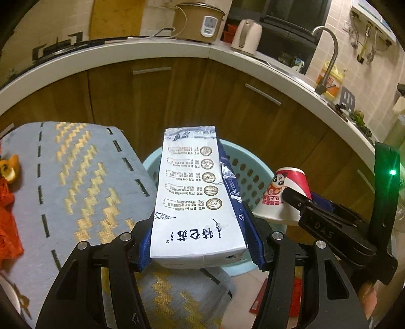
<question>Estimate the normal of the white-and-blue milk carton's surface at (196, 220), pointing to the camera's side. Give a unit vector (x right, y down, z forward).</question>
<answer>[0.01, -0.77, -0.64]</answer>
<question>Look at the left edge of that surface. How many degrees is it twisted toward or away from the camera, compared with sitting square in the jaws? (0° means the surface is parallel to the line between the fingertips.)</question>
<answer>0°.</answer>
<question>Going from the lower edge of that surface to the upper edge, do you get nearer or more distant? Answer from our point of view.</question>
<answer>More distant.</answer>
